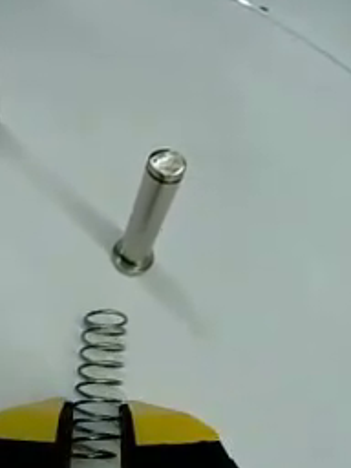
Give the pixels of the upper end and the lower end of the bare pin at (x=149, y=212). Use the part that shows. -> (x=171, y=149) and (x=125, y=274)
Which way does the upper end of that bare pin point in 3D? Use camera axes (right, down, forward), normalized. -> [0.27, -0.54, -0.80]
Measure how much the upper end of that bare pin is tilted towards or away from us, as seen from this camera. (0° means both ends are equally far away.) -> 54° towards us
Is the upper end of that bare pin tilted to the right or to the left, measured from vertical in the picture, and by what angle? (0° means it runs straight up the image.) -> 20° to the right
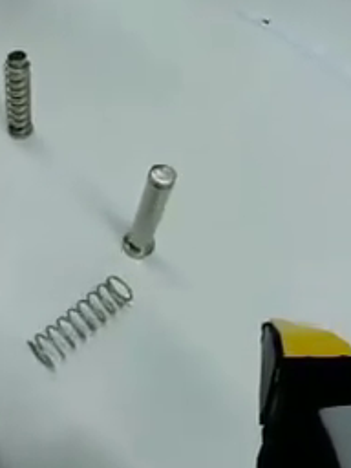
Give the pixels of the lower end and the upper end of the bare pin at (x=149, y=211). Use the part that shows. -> (x=132, y=258) and (x=166, y=164)
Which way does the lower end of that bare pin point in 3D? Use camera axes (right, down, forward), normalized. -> [-0.26, 0.53, 0.81]
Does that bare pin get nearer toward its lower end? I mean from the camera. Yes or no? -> No
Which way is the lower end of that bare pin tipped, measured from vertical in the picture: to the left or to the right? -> To the left
